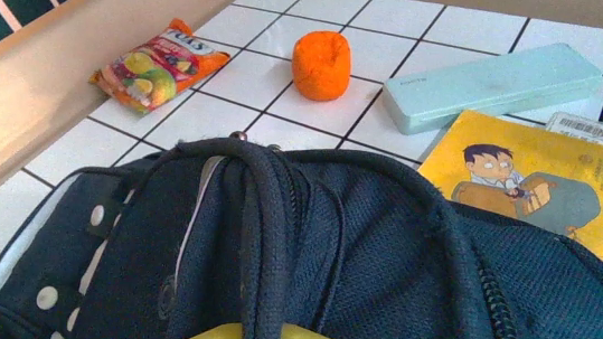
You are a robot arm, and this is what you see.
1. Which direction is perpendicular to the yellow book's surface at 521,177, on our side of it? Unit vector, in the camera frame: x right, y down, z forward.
x=-0.09, y=-0.67, z=-0.74
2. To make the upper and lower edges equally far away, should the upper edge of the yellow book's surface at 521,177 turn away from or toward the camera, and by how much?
turn it 43 deg toward the camera
